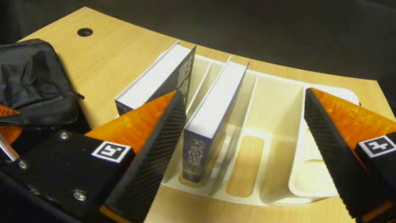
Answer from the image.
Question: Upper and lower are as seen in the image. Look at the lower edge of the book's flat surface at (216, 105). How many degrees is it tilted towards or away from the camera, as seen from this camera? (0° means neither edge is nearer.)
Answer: 40° towards

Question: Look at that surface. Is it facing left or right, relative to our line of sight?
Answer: right

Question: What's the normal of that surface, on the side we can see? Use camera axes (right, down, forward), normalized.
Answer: [0.12, -0.60, -0.79]

